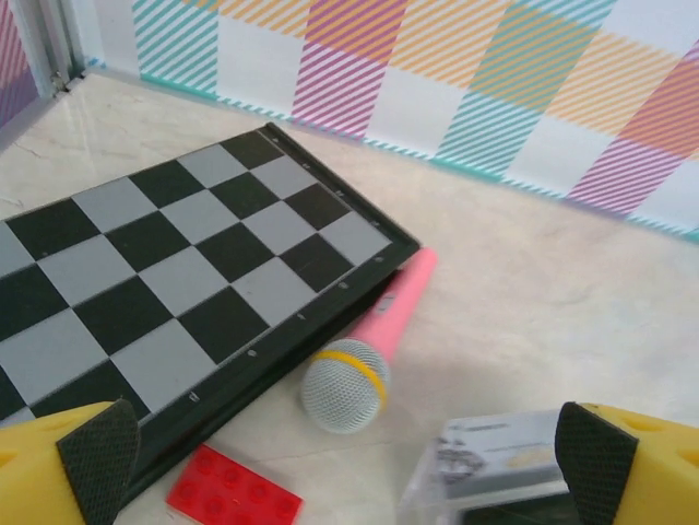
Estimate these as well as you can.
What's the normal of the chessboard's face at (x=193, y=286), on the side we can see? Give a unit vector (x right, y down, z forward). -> [0.24, -0.61, -0.75]
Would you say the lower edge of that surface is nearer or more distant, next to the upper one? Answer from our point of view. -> Nearer
